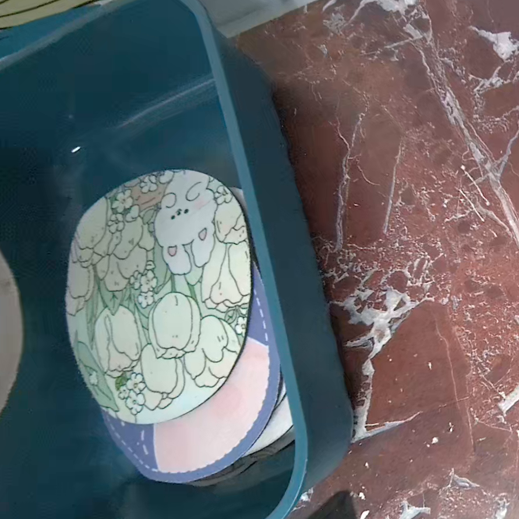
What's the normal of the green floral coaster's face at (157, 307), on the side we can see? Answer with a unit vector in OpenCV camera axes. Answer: x=-0.72, y=-0.11, z=-0.68
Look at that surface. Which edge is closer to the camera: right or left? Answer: right
